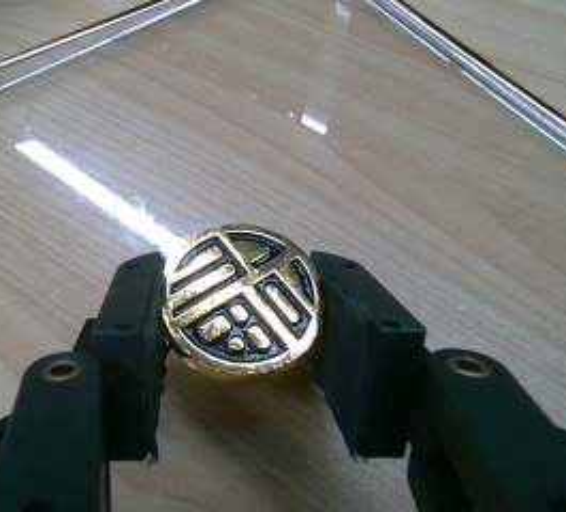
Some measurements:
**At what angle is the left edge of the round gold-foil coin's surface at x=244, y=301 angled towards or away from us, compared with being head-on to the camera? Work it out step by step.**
Normal (right, down, forward): (0.09, -0.57, -0.82)
Result: 2° towards

